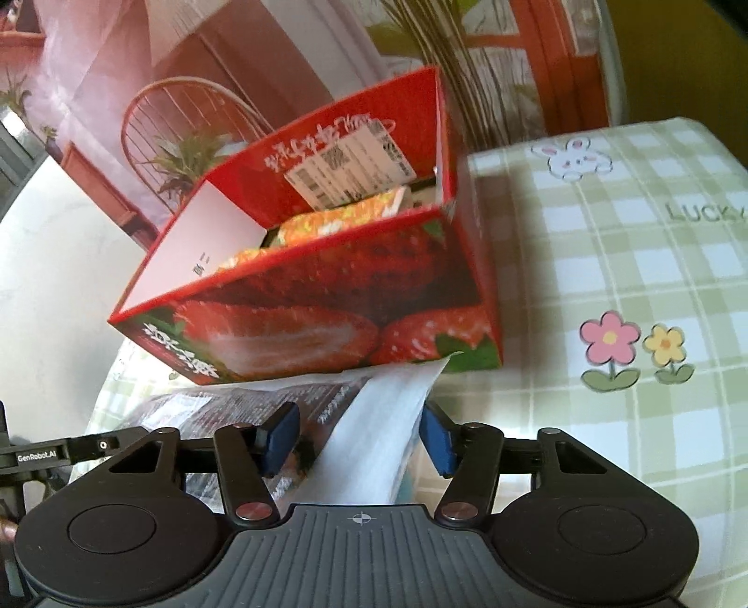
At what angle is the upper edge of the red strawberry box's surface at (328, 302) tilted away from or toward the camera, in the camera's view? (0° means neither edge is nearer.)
54 degrees toward
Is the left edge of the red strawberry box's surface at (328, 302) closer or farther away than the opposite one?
farther away
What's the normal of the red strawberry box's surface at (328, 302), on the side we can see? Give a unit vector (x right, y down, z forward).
(-0.15, 0.79, -0.60)
